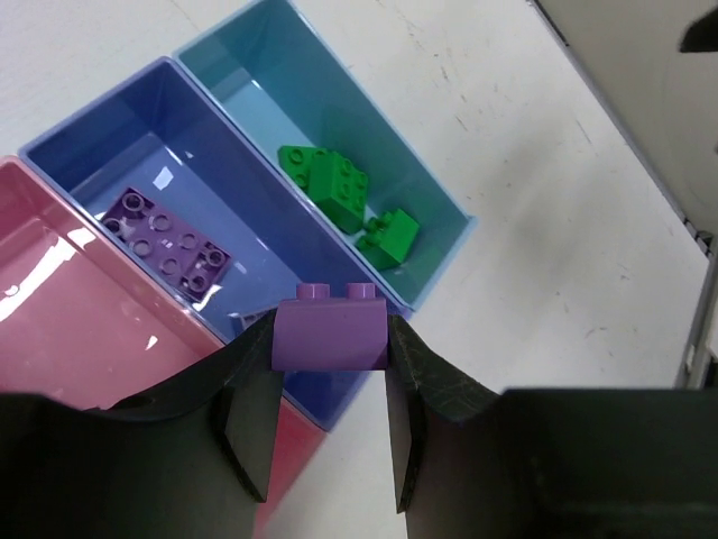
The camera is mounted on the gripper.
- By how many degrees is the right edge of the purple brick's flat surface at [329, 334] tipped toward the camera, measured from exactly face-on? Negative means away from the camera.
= 4
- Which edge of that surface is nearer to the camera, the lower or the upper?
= the lower edge
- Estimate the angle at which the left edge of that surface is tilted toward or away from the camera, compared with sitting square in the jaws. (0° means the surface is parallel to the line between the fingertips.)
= away from the camera by 1 degree
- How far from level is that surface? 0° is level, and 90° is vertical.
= 31 degrees
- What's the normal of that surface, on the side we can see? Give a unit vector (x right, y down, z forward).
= x=-0.01, y=-0.30, z=-0.95
